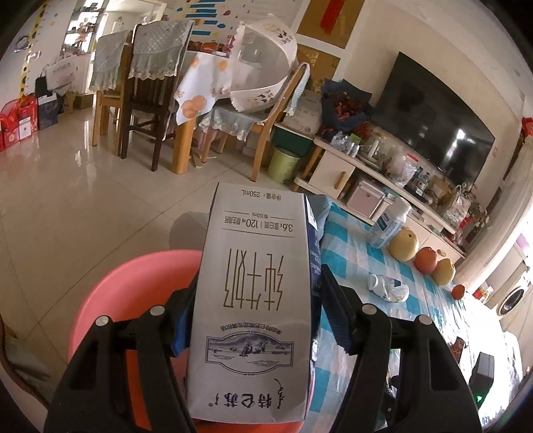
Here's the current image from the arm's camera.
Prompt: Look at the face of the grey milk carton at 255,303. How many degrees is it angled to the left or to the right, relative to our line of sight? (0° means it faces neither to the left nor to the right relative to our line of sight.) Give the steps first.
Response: Normal (right, down, forward): [0.12, -0.57, -0.81]
Result: right by 4°

